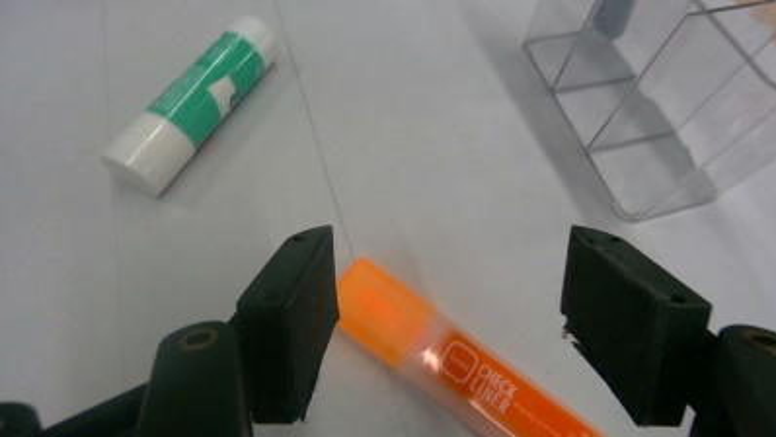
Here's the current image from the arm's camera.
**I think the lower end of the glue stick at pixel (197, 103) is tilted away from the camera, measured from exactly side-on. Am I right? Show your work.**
Ends: lower (124, 182); upper (267, 27)
Axis, upper to lower (right, down, forward): x=-0.43, y=0.79, z=-0.43
Result: no

